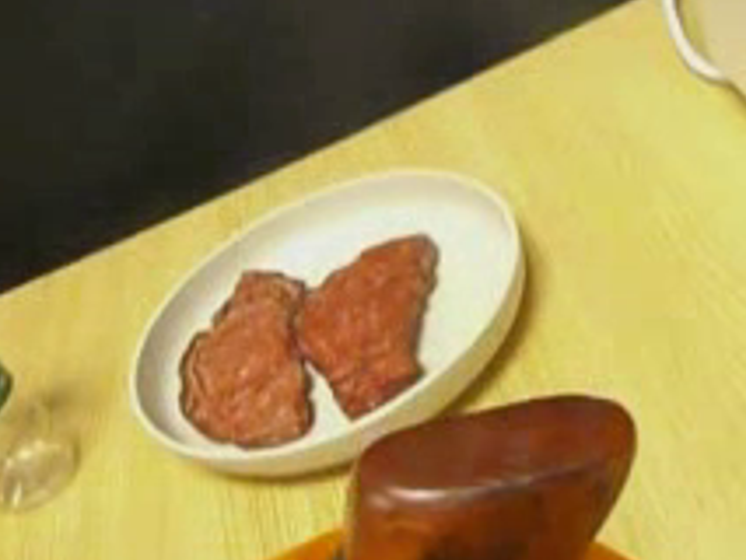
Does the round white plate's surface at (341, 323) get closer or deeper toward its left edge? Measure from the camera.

deeper

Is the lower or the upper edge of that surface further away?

the upper edge

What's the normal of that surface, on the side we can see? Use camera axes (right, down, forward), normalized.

(-0.46, -0.67, -0.58)

